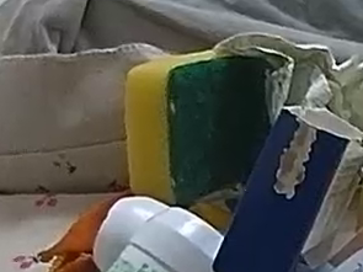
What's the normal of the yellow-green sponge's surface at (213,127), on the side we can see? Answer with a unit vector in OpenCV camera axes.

x=0.58, y=0.11, z=-0.81

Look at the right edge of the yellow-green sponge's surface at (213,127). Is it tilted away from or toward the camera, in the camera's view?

Away.

